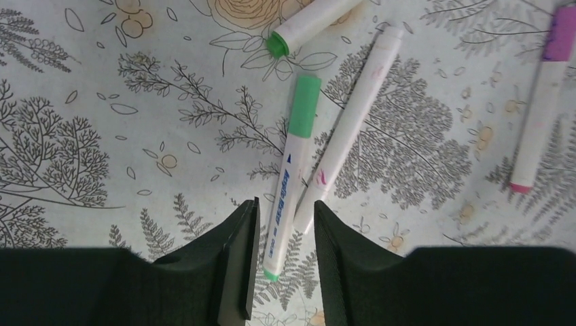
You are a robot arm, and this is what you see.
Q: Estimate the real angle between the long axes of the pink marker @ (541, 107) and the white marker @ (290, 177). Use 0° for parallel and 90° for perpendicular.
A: 13 deg
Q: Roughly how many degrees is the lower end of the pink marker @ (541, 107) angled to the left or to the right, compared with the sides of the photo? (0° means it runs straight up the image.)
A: left by 14 deg
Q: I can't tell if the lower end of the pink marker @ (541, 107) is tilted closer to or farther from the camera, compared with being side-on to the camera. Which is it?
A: farther
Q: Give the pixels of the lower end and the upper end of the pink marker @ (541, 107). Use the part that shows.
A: (521, 193) and (568, 6)
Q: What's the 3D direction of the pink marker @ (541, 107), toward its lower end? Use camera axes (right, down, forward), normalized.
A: [0.05, 0.94, 0.33]
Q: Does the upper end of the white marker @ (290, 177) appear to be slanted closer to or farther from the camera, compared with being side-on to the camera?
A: closer
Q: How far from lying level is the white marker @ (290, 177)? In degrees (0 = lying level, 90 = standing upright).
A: 1 deg
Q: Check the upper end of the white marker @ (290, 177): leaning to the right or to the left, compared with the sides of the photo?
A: right
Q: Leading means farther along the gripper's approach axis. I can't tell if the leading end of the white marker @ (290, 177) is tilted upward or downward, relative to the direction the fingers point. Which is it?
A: up
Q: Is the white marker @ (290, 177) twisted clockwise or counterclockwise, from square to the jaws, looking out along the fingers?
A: CW
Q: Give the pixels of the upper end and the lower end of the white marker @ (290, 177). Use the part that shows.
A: (310, 76) and (270, 280)
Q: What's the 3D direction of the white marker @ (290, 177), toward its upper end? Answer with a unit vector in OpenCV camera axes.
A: [0.18, -0.94, -0.29]
